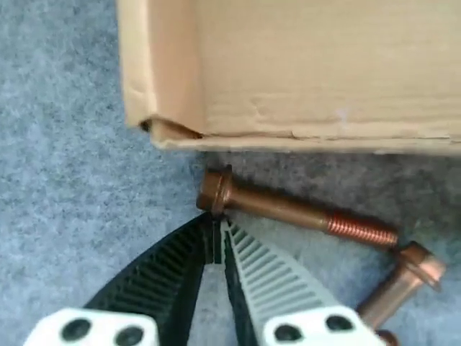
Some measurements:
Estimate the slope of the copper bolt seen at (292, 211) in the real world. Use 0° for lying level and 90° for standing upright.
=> 1°.
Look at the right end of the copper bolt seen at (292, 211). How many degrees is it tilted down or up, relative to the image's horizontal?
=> Down by 15°.
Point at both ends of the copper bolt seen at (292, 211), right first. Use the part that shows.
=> (397, 241) and (200, 186)
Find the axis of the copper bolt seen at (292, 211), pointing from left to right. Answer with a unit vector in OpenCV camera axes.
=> [0.96, 0.27, -0.01]
